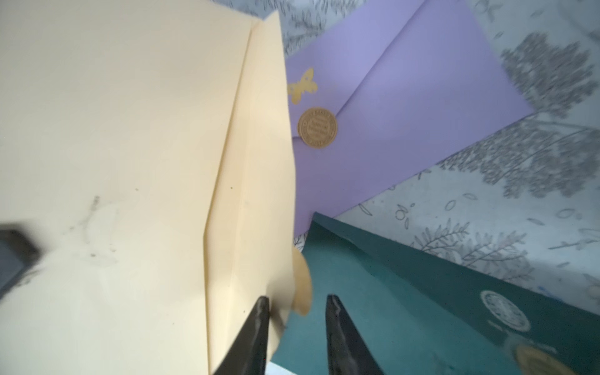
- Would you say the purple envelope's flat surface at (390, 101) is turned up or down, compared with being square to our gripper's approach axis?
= Up.
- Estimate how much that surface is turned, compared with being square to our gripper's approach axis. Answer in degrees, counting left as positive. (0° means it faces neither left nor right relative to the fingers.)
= 12
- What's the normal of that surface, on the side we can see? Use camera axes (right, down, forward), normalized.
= (-0.18, 0.01, -0.98)
